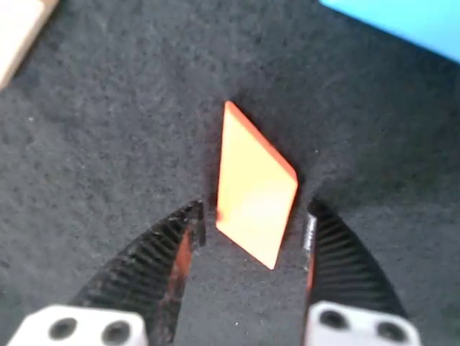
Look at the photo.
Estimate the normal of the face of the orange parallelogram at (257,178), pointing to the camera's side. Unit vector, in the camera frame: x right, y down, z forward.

(-0.16, 0.61, -0.78)

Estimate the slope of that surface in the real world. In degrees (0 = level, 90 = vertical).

6°.

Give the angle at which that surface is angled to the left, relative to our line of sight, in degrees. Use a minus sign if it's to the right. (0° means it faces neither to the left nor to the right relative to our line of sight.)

7

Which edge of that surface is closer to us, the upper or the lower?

The upper edge.

